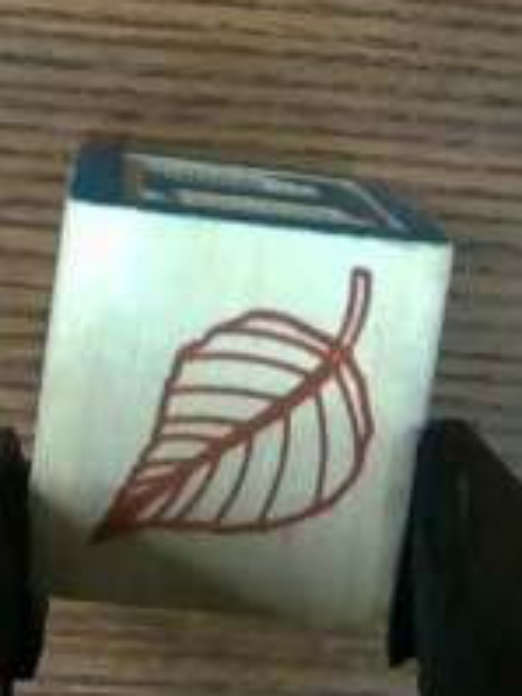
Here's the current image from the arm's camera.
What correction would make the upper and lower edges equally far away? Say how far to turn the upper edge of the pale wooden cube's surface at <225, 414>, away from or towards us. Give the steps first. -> Normal (right, down, forward): [0.05, 0.23, -0.97]
Result: Turn it away from us by 16 degrees
